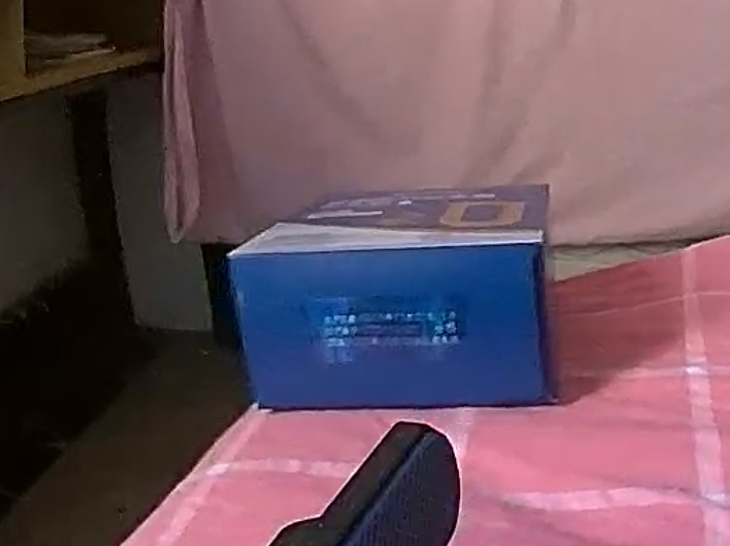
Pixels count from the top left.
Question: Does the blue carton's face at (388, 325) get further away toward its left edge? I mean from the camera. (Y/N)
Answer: Y

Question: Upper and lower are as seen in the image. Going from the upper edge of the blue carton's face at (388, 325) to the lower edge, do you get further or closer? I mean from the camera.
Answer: further

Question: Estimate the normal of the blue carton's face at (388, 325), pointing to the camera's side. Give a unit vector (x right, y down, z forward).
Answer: (-0.22, 0.25, -0.94)

